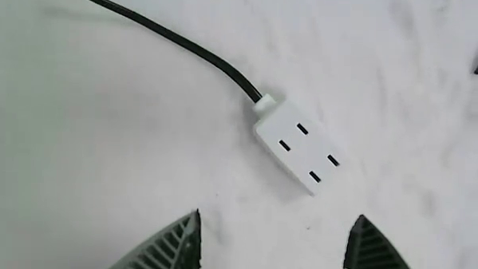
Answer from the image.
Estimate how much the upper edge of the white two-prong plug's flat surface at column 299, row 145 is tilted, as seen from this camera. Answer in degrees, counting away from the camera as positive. -3
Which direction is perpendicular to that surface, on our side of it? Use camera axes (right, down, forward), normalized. [-0.10, 0.03, -0.99]
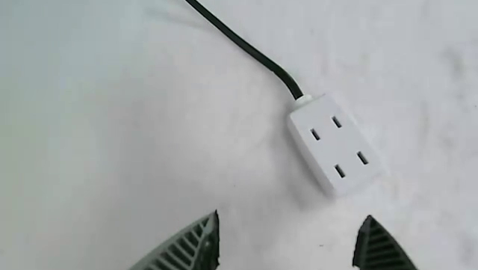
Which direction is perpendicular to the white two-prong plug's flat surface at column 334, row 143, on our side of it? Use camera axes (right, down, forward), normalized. [-0.20, -0.41, -0.89]
